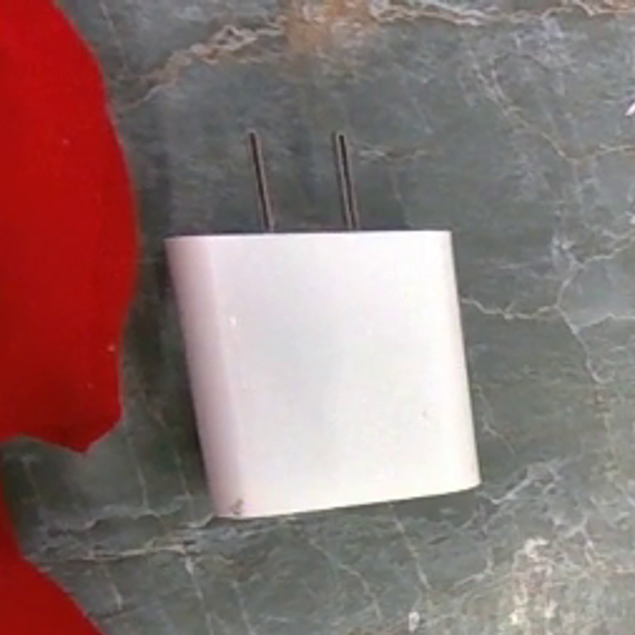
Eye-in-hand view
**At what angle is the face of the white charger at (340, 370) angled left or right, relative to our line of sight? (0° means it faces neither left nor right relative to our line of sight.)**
right by 8 degrees

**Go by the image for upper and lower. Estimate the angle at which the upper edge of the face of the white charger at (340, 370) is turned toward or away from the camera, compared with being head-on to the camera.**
toward the camera by 2 degrees

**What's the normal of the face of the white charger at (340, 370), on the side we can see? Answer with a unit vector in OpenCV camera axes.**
[0.13, -0.01, -0.99]

